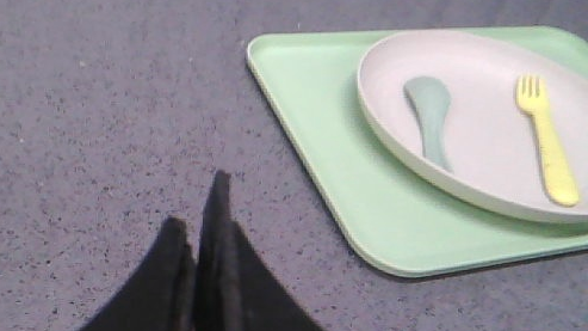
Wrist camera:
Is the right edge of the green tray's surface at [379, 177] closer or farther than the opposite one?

farther

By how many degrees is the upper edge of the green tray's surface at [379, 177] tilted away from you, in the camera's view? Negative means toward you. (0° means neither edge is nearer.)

50

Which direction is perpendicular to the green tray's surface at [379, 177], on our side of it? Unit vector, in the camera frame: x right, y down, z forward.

x=0.23, y=-0.74, z=-0.64

